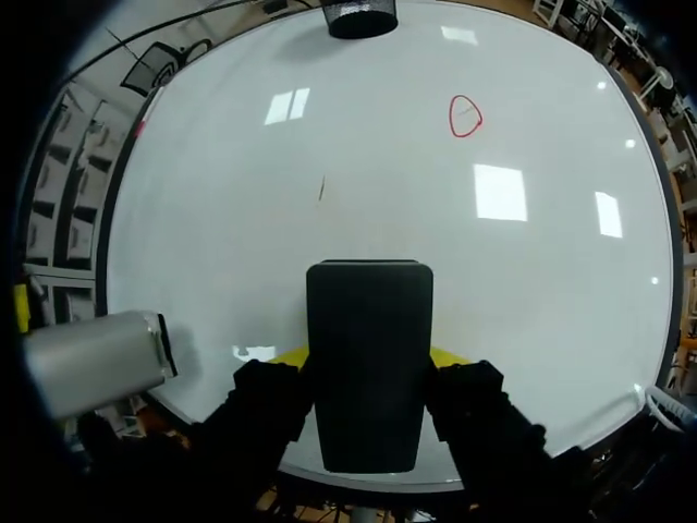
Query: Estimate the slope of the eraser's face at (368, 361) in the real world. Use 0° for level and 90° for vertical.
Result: 7 degrees
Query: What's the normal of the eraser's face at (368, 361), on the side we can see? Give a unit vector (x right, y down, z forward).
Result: (-0.10, -0.04, -0.99)
